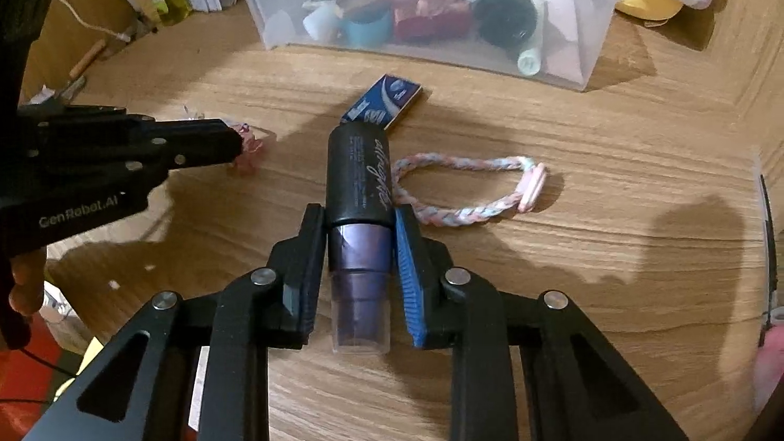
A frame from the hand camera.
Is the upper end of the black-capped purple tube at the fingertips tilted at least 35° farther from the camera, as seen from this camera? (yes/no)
No.

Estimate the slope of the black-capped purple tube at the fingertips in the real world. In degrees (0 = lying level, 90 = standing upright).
12°.

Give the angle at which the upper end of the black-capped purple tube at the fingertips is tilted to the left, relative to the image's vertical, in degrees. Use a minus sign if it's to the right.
0

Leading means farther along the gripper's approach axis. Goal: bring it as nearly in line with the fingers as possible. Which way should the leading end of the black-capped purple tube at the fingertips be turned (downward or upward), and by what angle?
Turn it down by 45°.

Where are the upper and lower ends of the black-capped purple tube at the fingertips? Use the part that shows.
(358, 122) and (360, 354)

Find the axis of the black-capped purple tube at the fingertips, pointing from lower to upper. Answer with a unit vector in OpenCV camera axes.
(-0.05, -0.96, 0.26)

